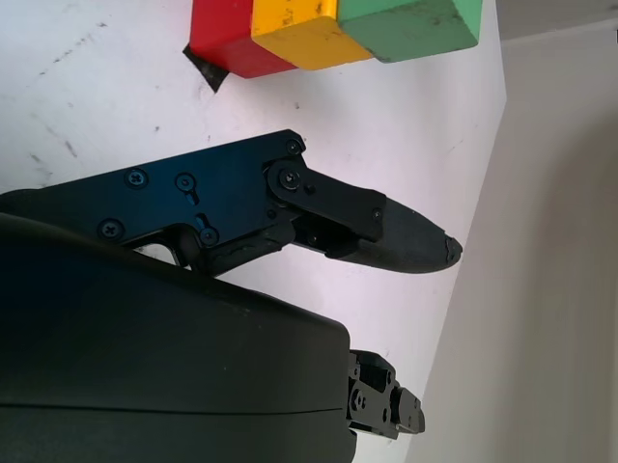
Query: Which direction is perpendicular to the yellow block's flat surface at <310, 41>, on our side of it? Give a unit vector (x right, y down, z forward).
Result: x=-0.09, y=1.00, z=-0.01
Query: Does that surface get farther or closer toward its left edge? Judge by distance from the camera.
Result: Farther.
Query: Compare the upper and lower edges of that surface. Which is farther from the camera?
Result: The lower edge.
